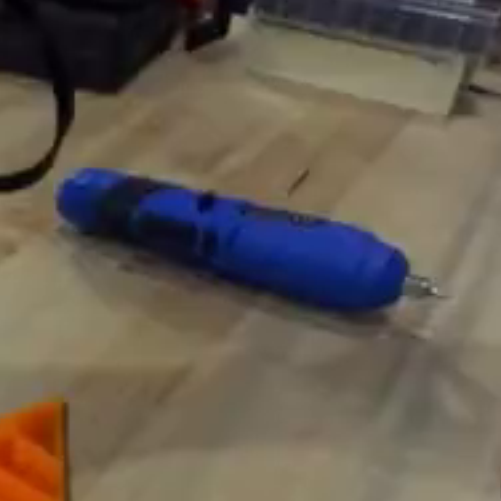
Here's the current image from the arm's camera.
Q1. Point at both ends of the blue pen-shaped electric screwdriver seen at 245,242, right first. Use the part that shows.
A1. 440,295 and 59,191

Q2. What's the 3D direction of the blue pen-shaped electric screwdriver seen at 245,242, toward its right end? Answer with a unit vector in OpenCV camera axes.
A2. x=0.93, y=0.27, z=-0.23

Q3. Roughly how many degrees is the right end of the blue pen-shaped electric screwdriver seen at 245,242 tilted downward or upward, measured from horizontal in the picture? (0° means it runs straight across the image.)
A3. 15 degrees downward

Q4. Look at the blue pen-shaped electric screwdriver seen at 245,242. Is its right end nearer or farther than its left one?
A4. nearer

